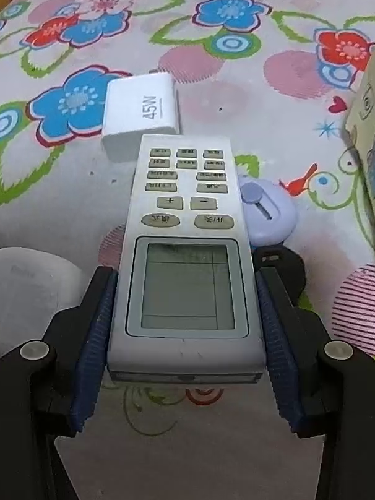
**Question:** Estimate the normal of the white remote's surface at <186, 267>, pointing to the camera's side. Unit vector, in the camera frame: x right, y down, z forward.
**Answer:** (0.02, -0.67, -0.75)

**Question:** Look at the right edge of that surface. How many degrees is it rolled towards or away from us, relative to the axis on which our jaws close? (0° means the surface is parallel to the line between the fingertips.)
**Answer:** Away by 1 degree.

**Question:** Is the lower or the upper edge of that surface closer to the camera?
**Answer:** Lower.

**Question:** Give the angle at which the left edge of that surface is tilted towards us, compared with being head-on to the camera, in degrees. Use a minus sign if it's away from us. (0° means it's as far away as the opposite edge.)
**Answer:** 1

